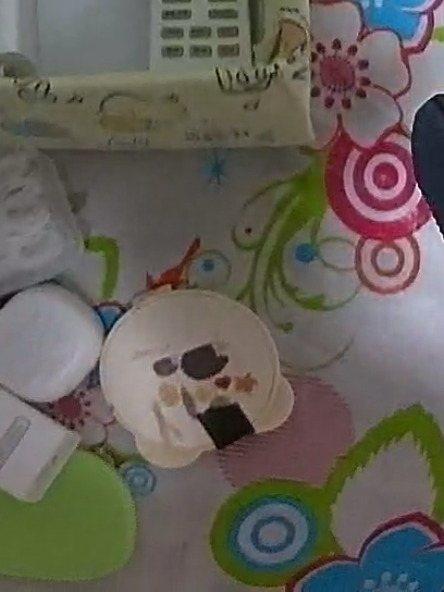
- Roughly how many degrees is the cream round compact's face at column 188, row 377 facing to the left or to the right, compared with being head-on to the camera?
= 3 degrees to the left
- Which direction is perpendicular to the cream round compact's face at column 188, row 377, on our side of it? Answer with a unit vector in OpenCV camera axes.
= x=-0.01, y=0.01, z=-1.00
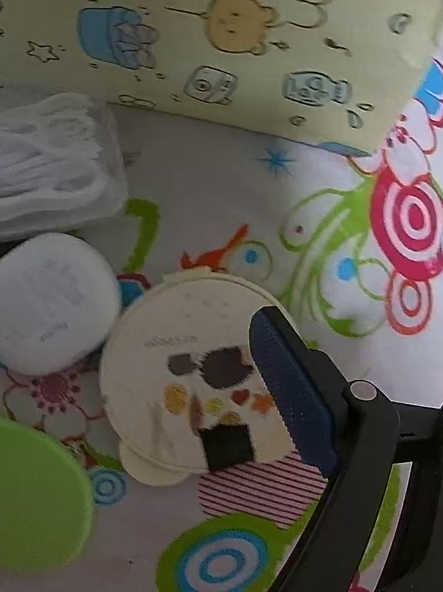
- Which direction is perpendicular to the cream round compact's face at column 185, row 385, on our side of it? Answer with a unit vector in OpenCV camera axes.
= x=0.15, y=-0.09, z=-0.98
